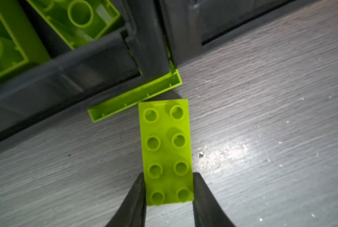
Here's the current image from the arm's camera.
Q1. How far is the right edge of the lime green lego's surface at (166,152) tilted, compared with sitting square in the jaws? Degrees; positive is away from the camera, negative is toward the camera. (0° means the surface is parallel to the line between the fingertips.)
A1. 1

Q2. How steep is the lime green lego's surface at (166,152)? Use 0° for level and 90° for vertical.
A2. 6°.

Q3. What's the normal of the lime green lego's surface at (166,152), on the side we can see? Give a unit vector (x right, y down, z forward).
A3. [0.03, 0.06, -1.00]

